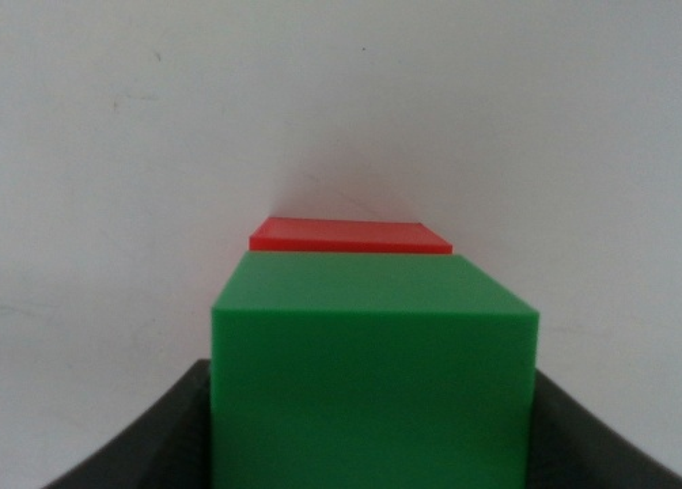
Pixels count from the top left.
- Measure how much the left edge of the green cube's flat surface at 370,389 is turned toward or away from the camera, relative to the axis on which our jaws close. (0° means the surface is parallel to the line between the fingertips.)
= 1° toward
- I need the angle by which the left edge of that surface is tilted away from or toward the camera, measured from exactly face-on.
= 5° toward
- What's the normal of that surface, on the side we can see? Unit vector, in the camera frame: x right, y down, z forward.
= [0.04, 0.06, -1.00]
